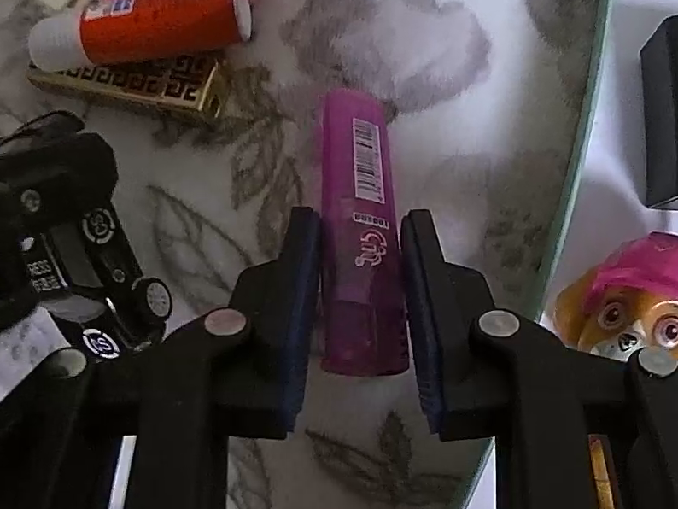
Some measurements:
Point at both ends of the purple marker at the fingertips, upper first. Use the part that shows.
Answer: (353,88) and (367,376)
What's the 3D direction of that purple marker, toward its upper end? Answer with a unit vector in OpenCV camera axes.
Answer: (-0.03, -0.96, 0.28)
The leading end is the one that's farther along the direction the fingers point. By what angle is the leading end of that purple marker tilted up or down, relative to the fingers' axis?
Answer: Up by 40 degrees.
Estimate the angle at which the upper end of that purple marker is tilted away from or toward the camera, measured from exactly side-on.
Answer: Away by 20 degrees.
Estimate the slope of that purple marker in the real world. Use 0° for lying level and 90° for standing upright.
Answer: 12 degrees.
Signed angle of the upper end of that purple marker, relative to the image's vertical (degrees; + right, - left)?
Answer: -3
